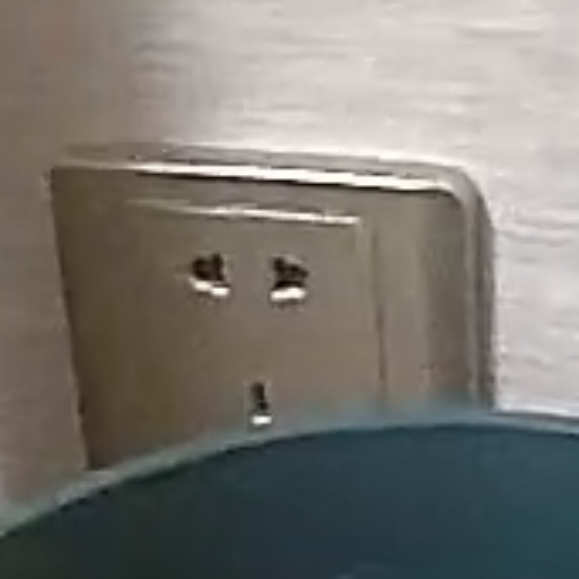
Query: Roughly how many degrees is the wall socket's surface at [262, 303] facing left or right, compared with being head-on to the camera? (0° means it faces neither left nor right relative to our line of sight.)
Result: 23° left.
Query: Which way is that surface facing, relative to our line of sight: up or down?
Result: Down.
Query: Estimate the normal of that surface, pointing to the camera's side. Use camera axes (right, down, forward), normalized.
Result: [-0.33, 0.51, -0.80]
